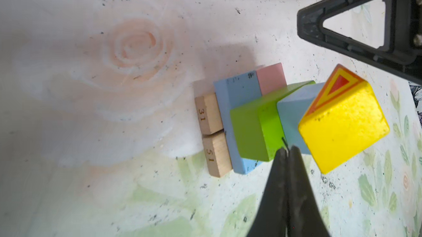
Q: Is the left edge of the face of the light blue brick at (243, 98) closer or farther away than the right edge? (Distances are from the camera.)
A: closer
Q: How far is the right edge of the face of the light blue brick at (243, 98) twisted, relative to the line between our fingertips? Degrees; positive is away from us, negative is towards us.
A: 47
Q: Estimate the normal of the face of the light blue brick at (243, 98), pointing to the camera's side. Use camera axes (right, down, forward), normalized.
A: (0.48, 0.00, -0.88)
